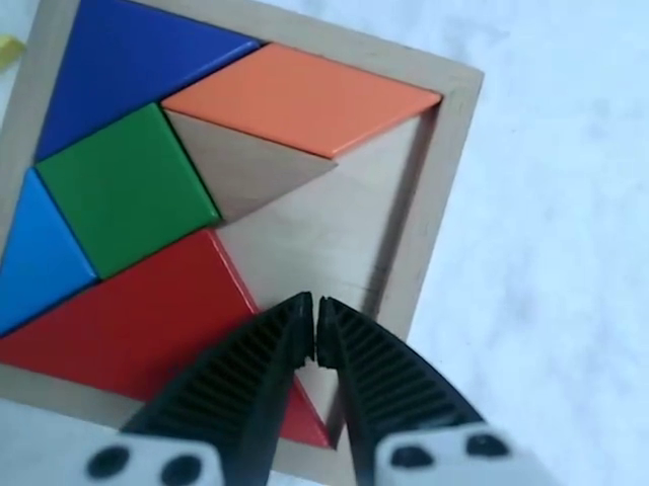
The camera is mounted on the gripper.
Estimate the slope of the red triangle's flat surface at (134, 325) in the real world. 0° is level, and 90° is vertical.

3°

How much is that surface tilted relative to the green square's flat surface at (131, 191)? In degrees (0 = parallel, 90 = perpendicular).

1°

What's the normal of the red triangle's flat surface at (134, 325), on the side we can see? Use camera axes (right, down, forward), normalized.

x=0.05, y=0.03, z=-1.00

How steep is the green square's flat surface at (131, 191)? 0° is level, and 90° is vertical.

2°

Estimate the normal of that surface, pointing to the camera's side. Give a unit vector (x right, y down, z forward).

x=0.05, y=0.01, z=-1.00

